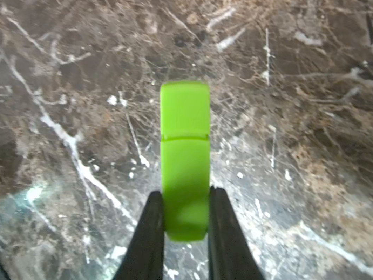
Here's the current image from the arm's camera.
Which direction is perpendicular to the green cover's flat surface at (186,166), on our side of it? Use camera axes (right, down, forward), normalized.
x=0.01, y=0.37, z=-0.93
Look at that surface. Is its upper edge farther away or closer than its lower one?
closer
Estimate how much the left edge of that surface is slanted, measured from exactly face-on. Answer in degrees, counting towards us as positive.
1
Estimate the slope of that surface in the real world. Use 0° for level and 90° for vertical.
28°
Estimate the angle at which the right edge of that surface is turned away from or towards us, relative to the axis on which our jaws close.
1° away
